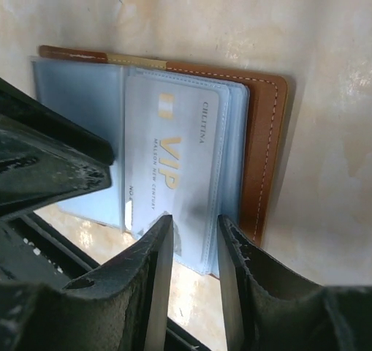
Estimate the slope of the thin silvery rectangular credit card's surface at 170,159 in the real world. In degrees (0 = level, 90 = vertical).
1 degree.
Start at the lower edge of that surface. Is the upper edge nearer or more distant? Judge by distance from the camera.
Nearer.
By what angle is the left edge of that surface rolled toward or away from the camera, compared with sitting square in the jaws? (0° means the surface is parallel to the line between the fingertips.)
33 degrees away.
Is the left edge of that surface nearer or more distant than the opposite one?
More distant.
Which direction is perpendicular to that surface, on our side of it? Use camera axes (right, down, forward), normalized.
[-0.59, 0.25, -0.77]
